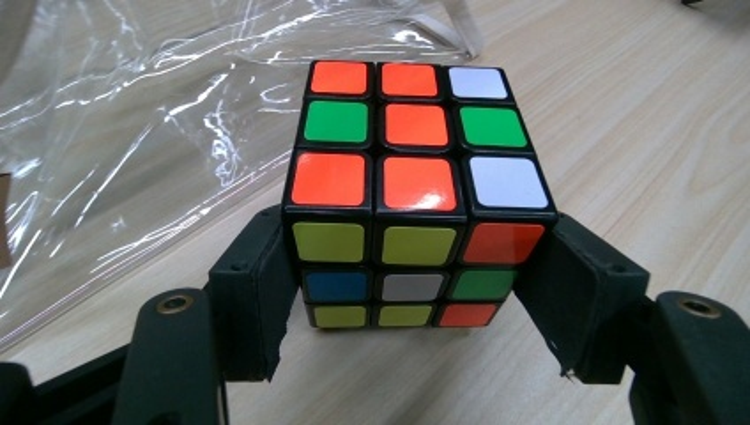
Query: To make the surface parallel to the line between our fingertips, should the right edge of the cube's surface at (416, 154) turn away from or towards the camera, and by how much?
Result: Turn it towards the camera by 3 deg
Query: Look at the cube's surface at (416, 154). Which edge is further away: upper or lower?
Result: Upper
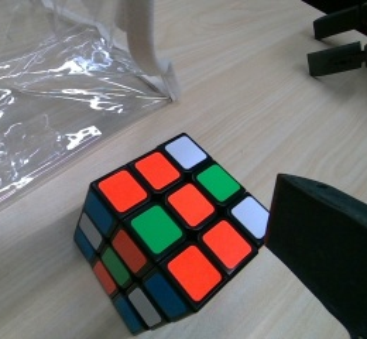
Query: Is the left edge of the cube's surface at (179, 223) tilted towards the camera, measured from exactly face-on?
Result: Yes
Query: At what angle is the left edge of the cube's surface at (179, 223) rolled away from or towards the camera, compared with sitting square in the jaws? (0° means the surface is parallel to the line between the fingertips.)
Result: Towards by 10 deg
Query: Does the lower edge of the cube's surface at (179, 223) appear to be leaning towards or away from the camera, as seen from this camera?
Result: Towards
